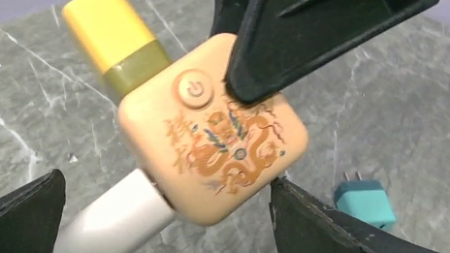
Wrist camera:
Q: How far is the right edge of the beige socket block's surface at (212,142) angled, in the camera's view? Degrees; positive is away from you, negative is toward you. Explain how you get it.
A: Normal (right, down, forward): [0.25, -0.10, -0.96]
Result: 13
